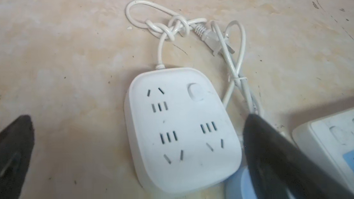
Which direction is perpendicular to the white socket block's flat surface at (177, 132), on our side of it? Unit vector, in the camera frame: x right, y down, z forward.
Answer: x=0.35, y=-0.43, z=-0.83
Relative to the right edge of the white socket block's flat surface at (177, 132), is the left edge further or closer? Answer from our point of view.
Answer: closer
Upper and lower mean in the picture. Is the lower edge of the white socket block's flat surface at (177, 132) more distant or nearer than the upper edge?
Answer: nearer
